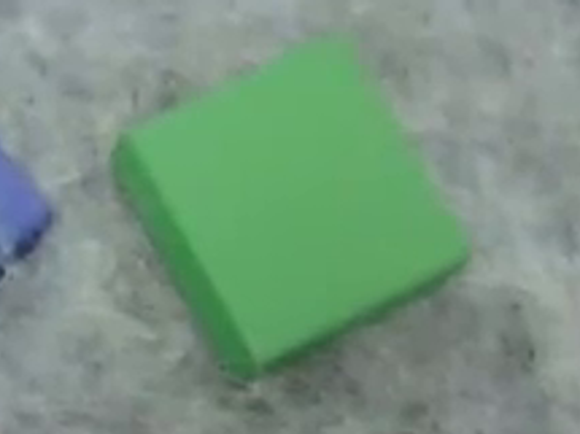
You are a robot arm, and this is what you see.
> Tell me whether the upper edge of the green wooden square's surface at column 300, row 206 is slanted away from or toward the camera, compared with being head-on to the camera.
away
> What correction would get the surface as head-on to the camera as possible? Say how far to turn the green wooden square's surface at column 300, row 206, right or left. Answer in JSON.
{"turn": "left", "degrees": 27}
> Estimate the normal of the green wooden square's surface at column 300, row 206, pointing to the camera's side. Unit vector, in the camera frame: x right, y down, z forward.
[0.40, -0.44, -0.80]
